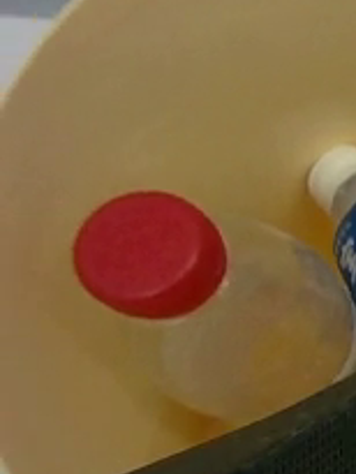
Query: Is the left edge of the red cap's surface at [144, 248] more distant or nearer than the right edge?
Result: More distant
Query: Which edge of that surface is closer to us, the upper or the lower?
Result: The lower edge
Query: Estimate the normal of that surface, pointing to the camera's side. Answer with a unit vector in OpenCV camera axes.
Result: x=-0.27, y=-0.35, z=-0.90
